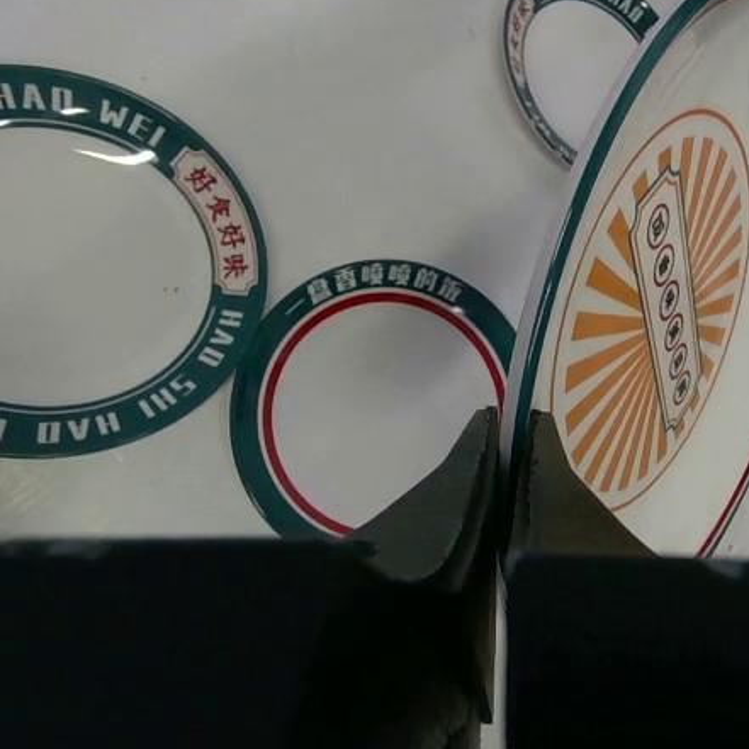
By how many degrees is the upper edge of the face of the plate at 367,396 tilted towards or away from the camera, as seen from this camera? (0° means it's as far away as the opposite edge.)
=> Away by 5 degrees
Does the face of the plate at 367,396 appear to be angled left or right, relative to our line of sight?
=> Right
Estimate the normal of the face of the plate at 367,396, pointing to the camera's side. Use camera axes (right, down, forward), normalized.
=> x=0.33, y=-0.10, z=-0.94
